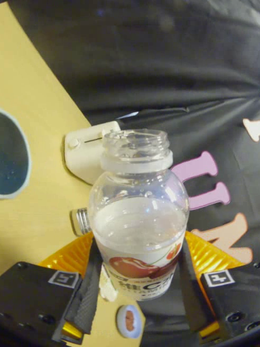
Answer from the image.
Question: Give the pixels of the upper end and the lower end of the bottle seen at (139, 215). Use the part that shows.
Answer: (136, 129) and (143, 300)

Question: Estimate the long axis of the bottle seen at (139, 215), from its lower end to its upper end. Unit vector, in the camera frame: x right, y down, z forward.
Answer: x=-0.03, y=-0.99, z=-0.12

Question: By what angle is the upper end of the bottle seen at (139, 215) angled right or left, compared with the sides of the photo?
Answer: Left by 2°.

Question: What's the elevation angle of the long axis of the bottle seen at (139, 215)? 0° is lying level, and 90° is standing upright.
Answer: 21°.

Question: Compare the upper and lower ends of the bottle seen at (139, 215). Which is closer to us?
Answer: Upper.

